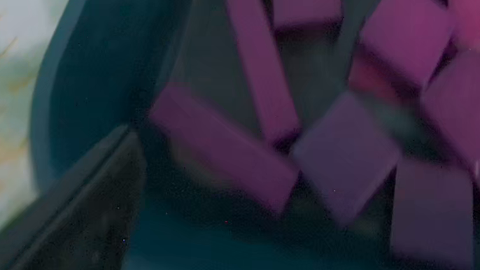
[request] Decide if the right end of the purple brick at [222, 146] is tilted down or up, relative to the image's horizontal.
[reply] Down.
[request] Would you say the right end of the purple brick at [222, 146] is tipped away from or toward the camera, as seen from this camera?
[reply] Toward.
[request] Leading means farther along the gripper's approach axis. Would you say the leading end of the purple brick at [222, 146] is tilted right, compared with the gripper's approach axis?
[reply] No.
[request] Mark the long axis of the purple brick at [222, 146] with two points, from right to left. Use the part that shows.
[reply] [289, 197] and [157, 96]
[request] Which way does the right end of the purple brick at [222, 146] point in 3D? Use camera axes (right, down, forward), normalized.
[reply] [0.82, 0.55, -0.17]
